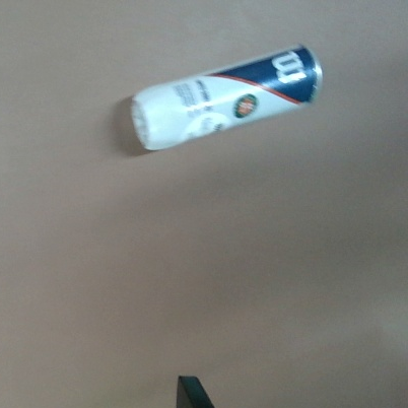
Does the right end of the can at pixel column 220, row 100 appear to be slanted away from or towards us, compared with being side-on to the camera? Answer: away
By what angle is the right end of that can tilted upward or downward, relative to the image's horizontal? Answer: up by 16°
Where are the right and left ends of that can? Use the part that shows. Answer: column 321, row 70 and column 134, row 125
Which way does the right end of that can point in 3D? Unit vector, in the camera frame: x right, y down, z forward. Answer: (0.91, -0.27, 0.32)
